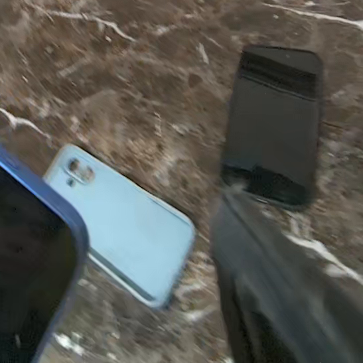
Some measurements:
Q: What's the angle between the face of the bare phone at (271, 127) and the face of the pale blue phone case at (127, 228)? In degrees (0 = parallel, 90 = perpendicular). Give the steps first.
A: Normal (right, down, forward): (-0.18, -0.41, -0.89)
Other normal: (-0.15, -0.41, -0.90)
Result: 1°
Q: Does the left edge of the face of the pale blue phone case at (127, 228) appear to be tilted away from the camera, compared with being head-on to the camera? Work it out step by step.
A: Normal (right, down, forward): (-0.15, -0.41, -0.90)
Result: yes
